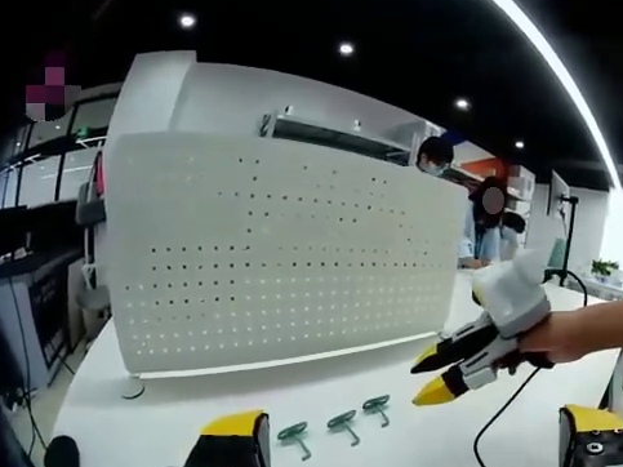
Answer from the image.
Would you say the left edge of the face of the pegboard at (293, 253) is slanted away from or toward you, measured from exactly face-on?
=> Toward.
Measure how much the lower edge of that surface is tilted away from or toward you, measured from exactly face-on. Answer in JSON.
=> {"direction": "away", "degrees": 10}
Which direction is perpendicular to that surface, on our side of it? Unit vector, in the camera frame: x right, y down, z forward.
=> x=0.34, y=0.10, z=-0.94
